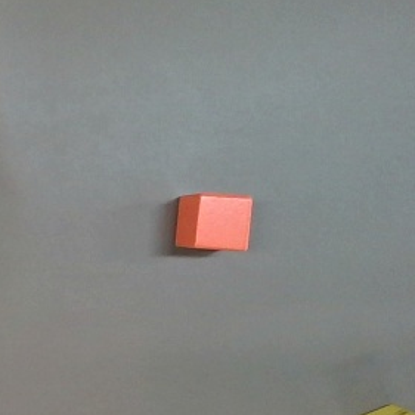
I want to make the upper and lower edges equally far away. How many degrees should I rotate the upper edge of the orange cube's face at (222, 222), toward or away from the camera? Turn it toward the camera by 3°.
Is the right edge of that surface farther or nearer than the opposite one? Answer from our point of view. Farther.
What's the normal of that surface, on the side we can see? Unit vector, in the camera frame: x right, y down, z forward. x=0.37, y=-0.07, z=-0.93
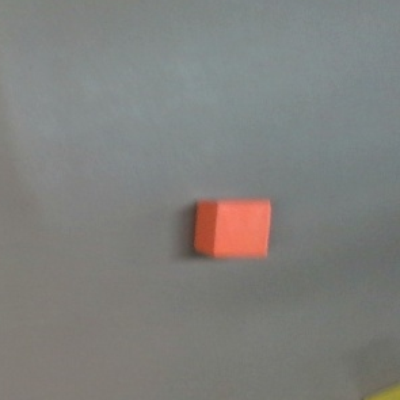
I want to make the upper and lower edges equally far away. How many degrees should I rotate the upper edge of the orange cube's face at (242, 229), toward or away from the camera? Turn it away from the camera by 5°.
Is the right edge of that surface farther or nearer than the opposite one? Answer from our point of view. Farther.
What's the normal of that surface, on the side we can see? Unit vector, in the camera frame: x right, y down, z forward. x=0.34, y=0.02, z=-0.94
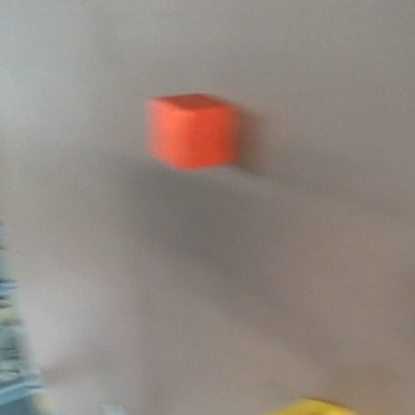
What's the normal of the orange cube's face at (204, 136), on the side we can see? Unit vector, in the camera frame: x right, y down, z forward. x=0.51, y=0.35, z=-0.78
